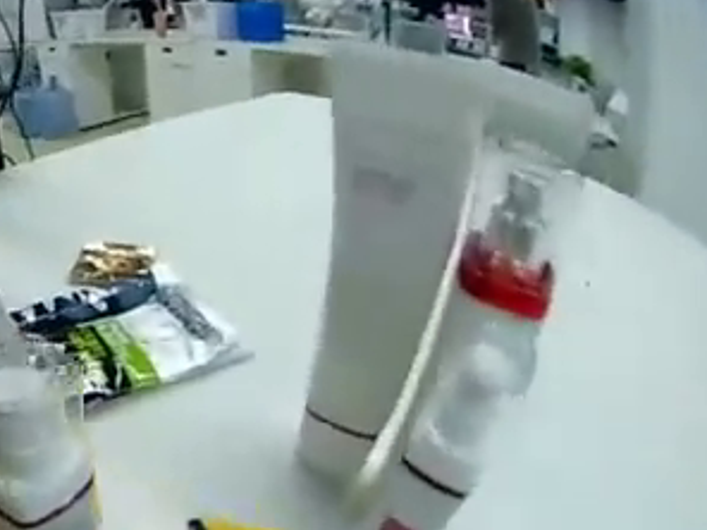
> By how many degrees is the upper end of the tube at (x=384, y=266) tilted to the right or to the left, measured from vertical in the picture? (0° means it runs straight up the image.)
10° to the right
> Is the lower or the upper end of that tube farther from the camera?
the lower end
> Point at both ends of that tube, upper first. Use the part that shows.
(x=400, y=47) and (x=325, y=478)
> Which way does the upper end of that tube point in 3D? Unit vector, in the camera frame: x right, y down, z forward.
[0.16, -0.91, -0.39]
